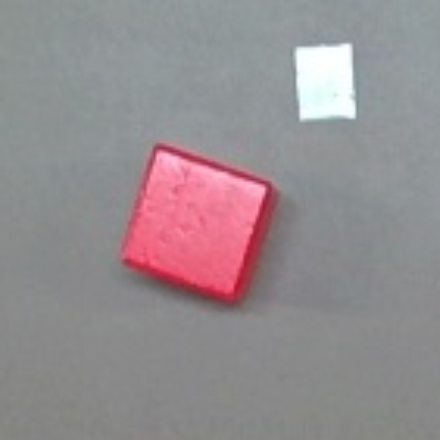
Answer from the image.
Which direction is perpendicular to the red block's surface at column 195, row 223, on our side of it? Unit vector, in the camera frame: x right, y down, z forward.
[-0.08, 0.02, -1.00]
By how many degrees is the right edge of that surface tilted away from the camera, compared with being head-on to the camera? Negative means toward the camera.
-6
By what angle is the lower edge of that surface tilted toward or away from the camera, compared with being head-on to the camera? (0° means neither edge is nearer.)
Away from the camera by 1 degree.
